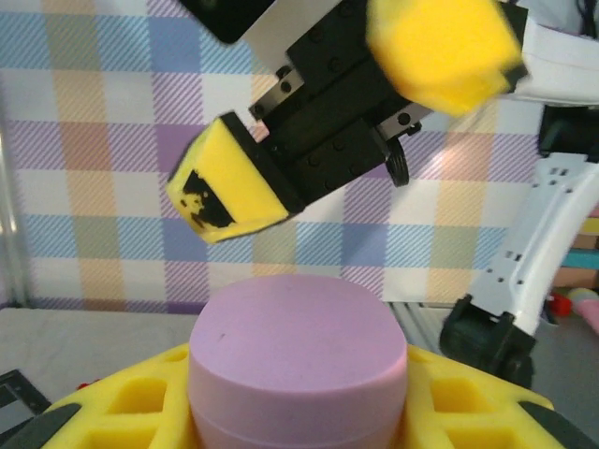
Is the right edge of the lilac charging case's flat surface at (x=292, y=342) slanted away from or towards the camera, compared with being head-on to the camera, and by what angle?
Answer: 0°
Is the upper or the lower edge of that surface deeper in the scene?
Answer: the upper edge
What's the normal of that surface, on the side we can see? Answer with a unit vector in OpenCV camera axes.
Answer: [0.00, -0.99, -0.16]
